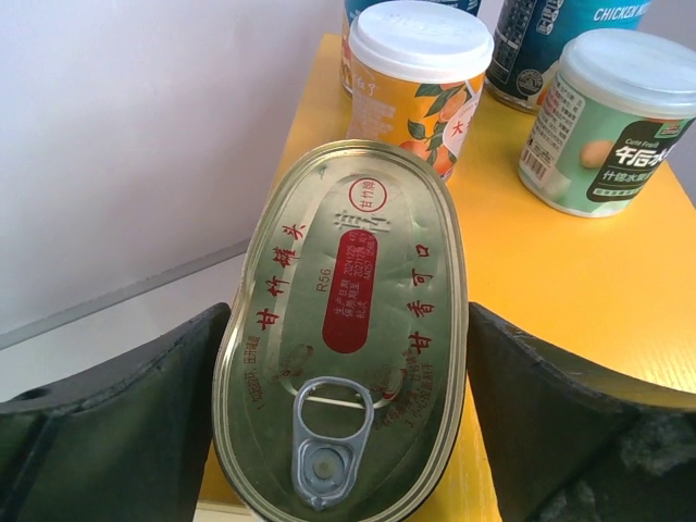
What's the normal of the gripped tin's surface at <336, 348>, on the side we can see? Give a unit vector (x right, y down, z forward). x=0.08, y=-0.63, z=-0.77
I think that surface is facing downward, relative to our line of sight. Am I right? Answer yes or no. no
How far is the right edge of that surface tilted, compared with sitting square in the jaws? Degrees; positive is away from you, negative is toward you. 5
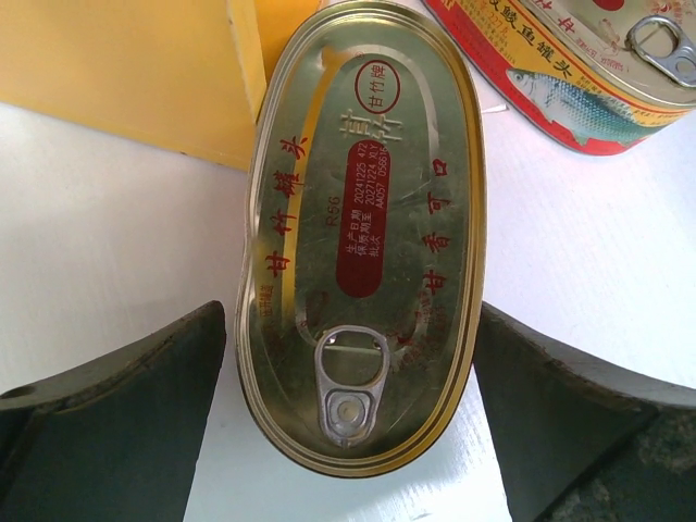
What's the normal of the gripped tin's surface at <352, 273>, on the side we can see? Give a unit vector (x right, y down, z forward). x=0.11, y=-0.21, z=-0.97
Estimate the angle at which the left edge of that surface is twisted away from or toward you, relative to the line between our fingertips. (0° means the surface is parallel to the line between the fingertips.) 7° toward me
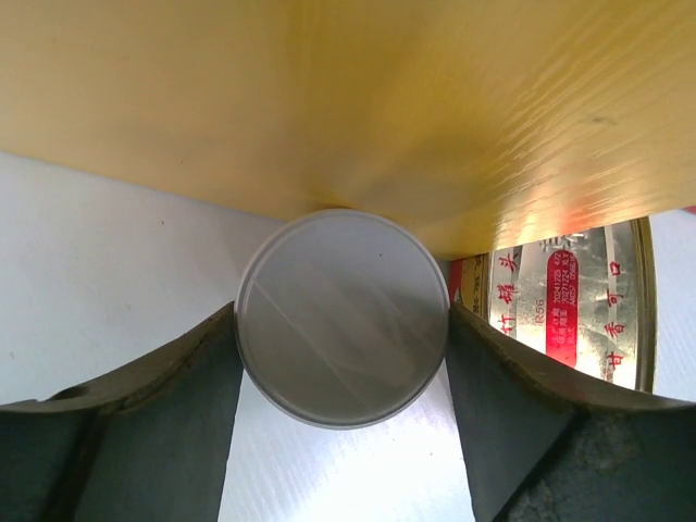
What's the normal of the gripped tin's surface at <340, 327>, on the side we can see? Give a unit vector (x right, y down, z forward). x=0.08, y=-0.07, z=-0.99
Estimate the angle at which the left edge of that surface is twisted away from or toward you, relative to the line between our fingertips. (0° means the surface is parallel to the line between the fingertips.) 5° toward me
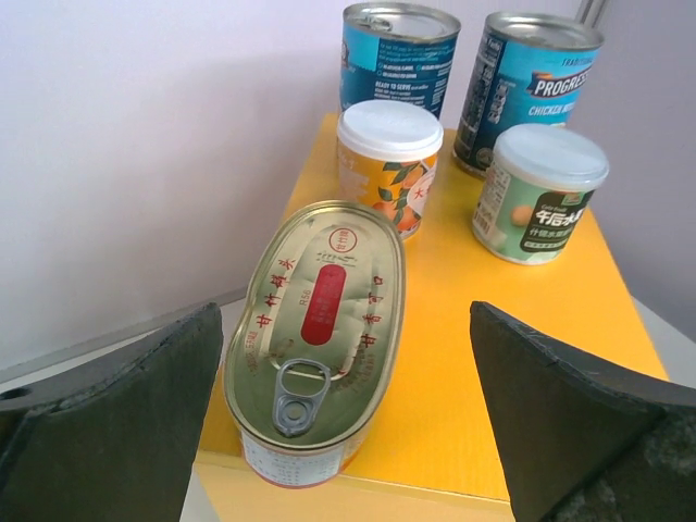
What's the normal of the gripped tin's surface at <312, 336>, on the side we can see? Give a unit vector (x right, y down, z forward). x=0.09, y=-0.72, z=-0.68
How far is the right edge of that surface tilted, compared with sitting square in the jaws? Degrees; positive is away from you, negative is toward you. 6
